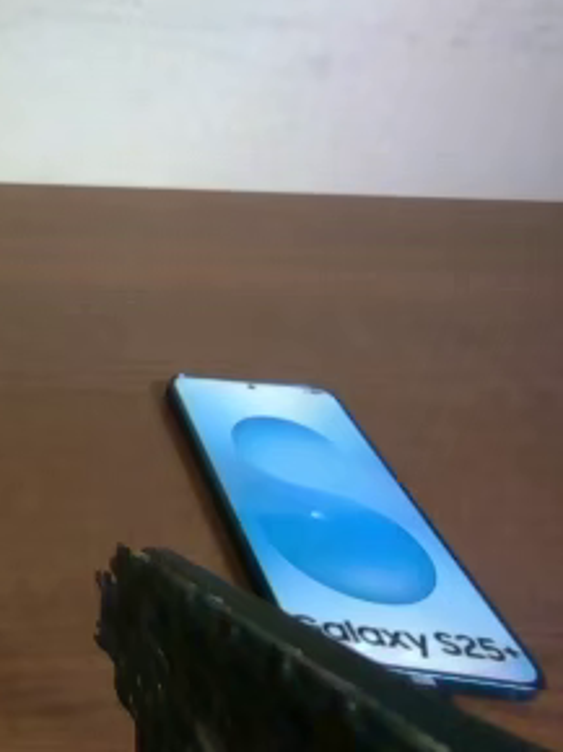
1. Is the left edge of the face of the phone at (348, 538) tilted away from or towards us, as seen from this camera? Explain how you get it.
Normal (right, down, forward): x=0.30, y=-0.81, z=-0.50
Result: Towards.
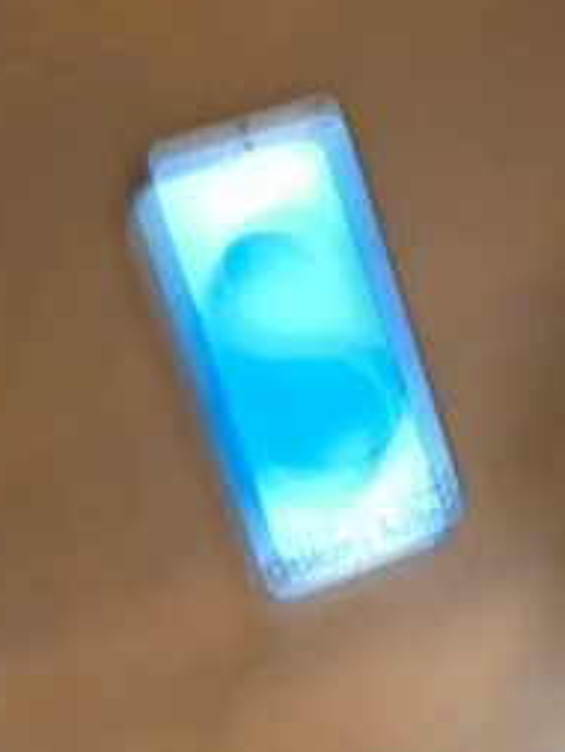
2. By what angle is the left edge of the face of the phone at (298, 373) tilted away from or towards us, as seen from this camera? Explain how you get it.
Normal (right, down, forward): x=0.16, y=-0.04, z=-0.99
Result: Towards by 10°.
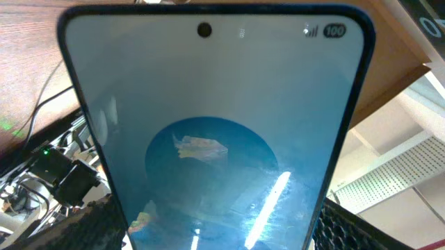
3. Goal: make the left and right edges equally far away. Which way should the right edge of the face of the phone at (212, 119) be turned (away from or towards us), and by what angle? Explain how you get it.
Normal (right, down, forward): x=-0.05, y=0.47, z=-0.88
Result: Turn it away from us by 6°.
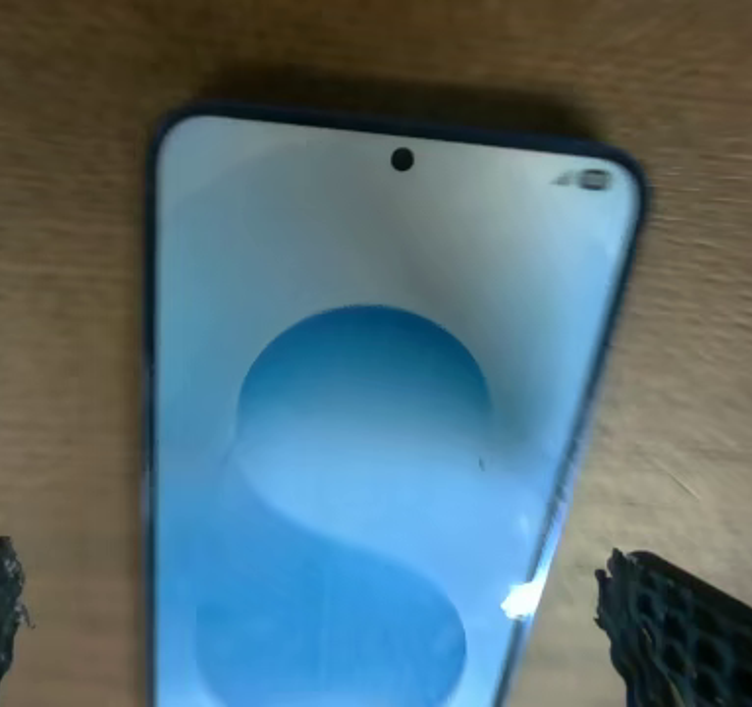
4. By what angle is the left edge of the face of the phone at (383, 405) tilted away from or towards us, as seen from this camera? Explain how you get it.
Normal (right, down, forward): x=0.07, y=0.37, z=-0.93
Result: Towards by 5°.
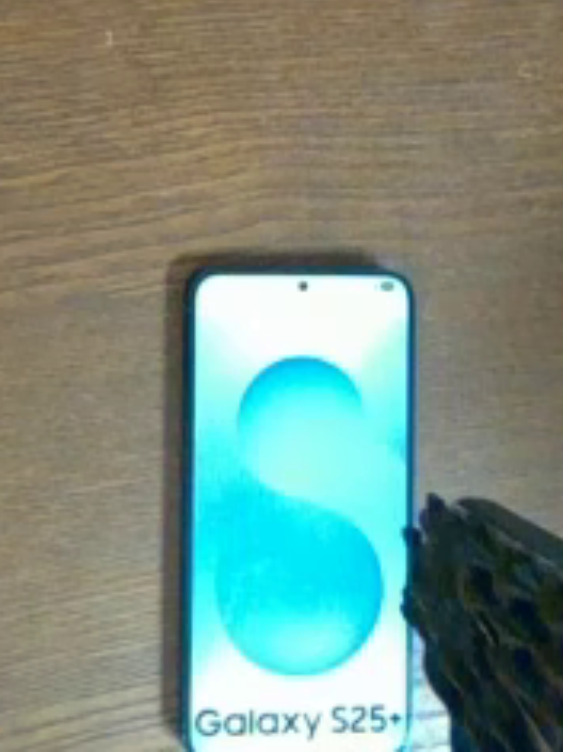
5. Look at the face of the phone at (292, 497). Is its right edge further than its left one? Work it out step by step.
Normal (right, down, forward): x=0.37, y=0.14, z=-0.92
Result: Yes.
